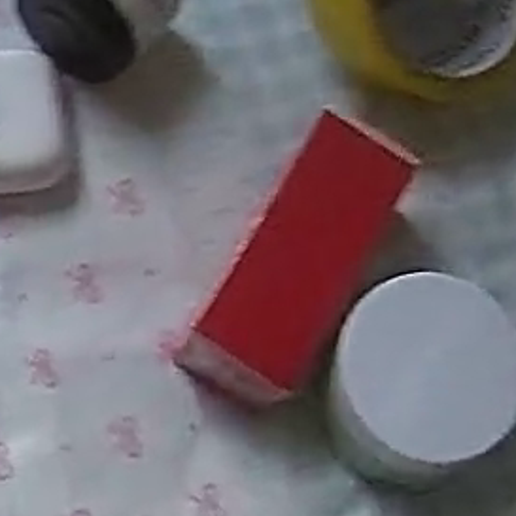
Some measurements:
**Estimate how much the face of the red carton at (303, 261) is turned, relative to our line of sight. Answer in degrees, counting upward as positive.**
18

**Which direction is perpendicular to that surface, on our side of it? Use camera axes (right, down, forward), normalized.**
[0.21, -0.30, -0.93]

